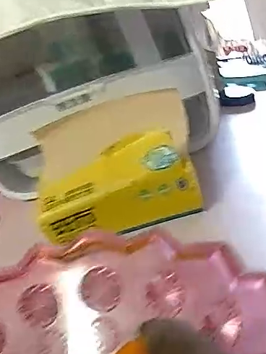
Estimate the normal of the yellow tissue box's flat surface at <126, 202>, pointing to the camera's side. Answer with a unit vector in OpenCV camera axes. (0.13, 0.41, -0.90)
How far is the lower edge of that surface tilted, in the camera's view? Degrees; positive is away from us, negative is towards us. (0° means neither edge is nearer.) 28
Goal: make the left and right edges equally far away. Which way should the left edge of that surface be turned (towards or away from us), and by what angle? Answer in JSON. {"turn": "away", "degrees": 8}
